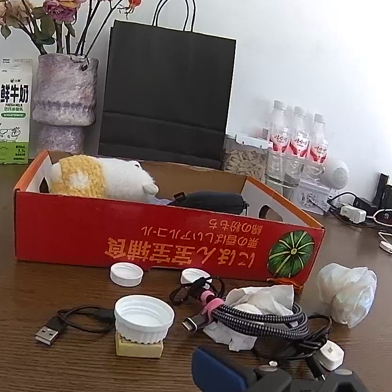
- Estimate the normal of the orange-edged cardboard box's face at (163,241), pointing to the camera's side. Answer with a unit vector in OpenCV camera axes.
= x=0.26, y=0.35, z=-0.90
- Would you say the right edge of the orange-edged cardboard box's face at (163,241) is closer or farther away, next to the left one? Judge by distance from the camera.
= farther away
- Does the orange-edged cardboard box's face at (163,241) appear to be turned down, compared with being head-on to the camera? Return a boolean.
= true
